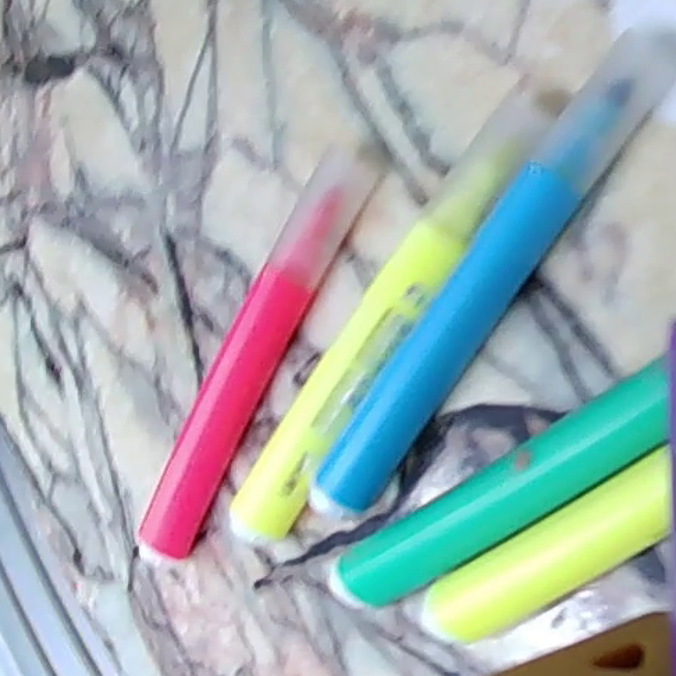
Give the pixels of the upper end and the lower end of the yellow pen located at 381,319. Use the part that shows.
535,98 and 243,538
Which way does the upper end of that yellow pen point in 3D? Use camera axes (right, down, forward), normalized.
x=0.55, y=-0.79, z=-0.28
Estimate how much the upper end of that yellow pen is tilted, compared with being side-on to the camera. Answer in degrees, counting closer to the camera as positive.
15
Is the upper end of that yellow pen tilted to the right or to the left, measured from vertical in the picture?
right
